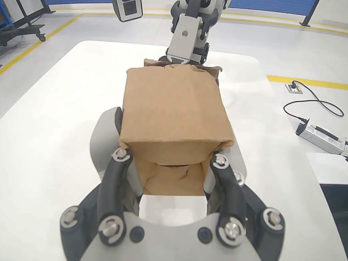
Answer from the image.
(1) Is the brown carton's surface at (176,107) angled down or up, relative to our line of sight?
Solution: Up.
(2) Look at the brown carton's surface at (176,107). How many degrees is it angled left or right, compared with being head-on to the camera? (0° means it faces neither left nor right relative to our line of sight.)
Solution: 4 degrees right.
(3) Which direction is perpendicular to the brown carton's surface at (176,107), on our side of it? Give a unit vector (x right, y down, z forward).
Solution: [0.04, -0.55, -0.83]
